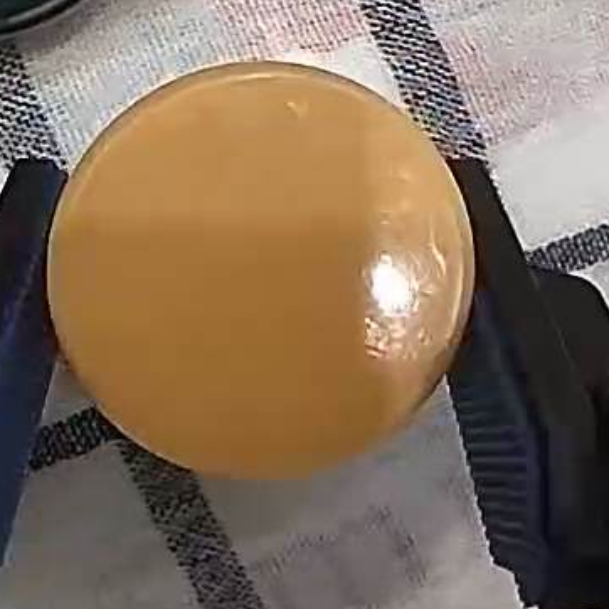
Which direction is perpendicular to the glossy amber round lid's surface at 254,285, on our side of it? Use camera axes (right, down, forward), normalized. (0.07, 0.14, -0.99)
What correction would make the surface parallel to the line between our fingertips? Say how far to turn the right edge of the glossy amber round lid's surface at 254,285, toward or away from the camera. 0 deg.
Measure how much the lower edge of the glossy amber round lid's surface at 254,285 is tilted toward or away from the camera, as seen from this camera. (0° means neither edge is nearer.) Away by 7 deg.
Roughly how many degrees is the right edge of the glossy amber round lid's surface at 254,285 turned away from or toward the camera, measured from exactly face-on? Away by 1 deg.
